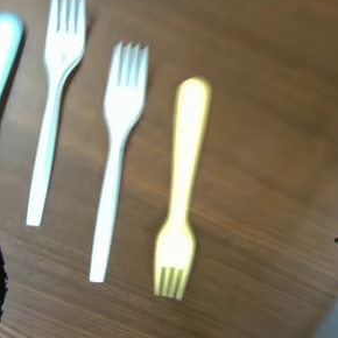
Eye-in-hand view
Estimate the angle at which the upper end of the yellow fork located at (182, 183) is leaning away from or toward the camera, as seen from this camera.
0°
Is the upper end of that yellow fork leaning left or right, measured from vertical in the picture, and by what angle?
right by 7°
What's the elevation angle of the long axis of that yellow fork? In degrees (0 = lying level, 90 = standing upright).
1°
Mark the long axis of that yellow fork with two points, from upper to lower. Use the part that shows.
(195, 77) and (168, 297)
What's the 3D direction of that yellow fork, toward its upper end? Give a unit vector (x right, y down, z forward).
(0.12, -0.99, 0.03)
